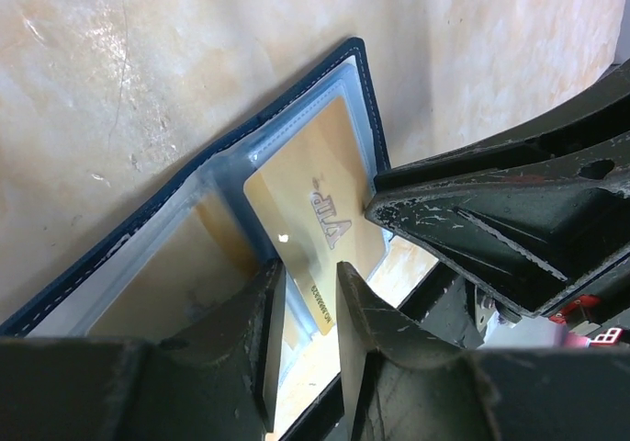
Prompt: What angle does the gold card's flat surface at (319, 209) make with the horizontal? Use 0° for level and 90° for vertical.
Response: 4°.

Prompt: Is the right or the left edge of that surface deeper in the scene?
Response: The right edge.

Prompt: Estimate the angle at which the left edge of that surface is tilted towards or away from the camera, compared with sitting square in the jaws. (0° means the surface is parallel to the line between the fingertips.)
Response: Towards the camera by 47°.

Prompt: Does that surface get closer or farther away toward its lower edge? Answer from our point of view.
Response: Farther away.

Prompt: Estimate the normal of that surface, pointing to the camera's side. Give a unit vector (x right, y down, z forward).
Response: [0.74, 0.22, -0.64]

